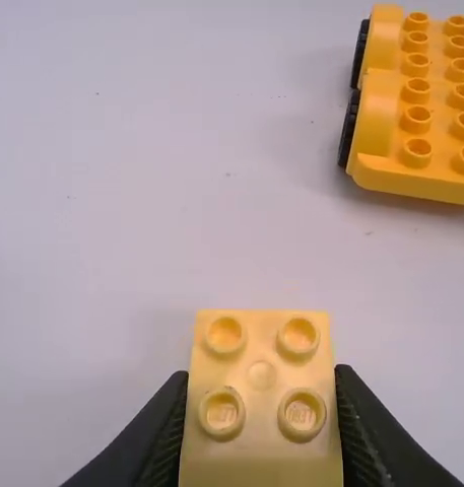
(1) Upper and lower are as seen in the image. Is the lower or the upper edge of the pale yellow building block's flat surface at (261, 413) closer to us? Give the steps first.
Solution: Normal (right, down, forward): x=-0.06, y=-0.56, z=-0.83
Result: Lower.
